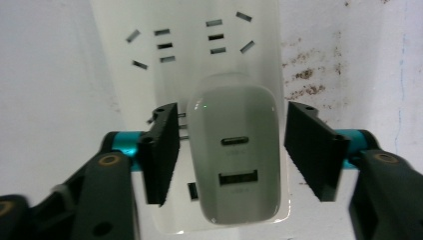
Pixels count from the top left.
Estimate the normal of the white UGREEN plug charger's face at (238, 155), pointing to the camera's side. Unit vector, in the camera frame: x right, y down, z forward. [-0.03, 0.22, -0.98]
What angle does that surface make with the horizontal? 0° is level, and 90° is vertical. 4°
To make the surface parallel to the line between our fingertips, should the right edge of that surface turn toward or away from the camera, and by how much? turn it away from the camera by 2°
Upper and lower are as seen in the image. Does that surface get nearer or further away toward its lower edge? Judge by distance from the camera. further away
